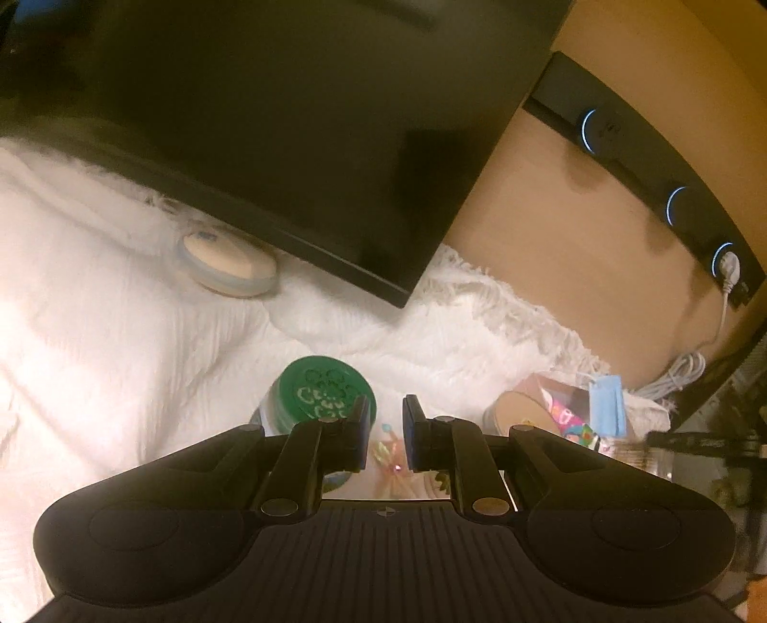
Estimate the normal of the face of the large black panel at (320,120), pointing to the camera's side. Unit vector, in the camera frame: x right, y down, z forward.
(-0.14, 0.49, -0.86)
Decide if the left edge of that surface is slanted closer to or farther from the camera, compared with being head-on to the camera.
Farther from the camera
